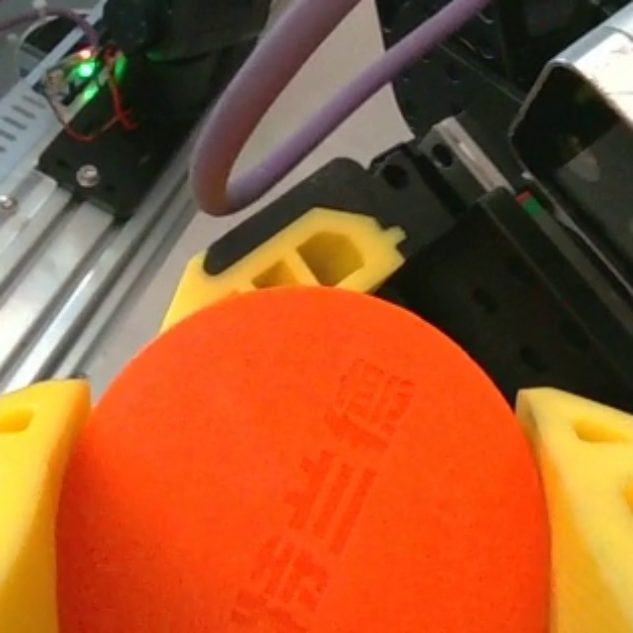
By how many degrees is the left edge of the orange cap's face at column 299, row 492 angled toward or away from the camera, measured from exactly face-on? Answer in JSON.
{"direction": "toward", "degrees": 2}
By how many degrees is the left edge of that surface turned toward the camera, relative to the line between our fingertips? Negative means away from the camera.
2
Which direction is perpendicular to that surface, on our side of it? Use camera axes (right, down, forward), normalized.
[0.06, -0.31, -0.95]
